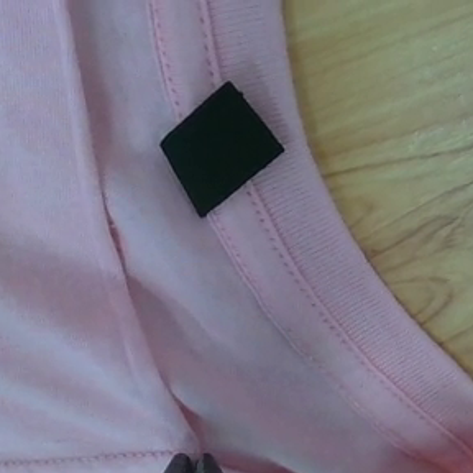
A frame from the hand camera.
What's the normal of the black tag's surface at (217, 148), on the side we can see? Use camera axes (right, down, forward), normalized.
[-0.17, 0.28, -0.95]

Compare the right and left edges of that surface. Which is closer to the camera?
Right.

